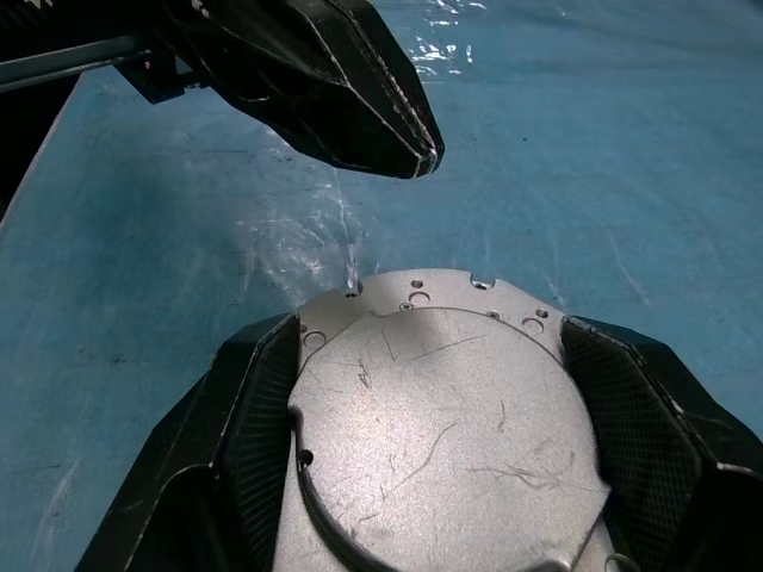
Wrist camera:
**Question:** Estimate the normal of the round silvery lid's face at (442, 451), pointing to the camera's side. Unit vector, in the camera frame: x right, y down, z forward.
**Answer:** (0.01, -0.71, -0.70)

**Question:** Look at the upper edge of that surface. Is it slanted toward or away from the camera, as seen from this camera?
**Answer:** Away from the camera

